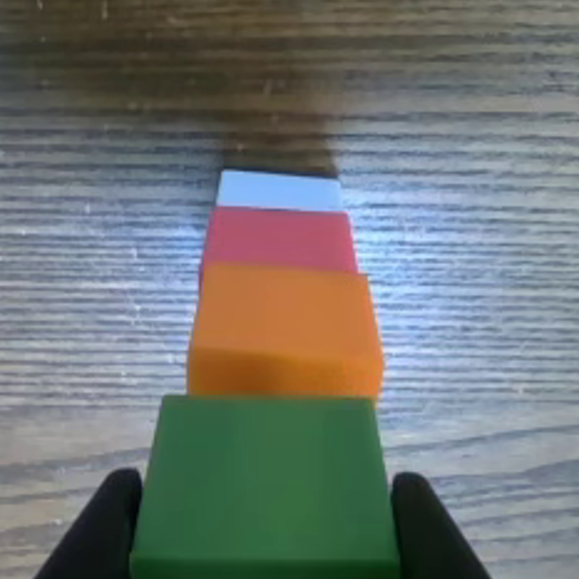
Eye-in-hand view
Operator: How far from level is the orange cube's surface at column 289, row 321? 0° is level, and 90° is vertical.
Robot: 83°.
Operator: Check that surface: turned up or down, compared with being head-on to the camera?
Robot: Up.
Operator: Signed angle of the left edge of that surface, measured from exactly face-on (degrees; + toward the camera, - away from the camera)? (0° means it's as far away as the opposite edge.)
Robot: 2
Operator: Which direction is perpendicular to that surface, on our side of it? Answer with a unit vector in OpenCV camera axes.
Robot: x=0.02, y=-0.82, z=-0.57
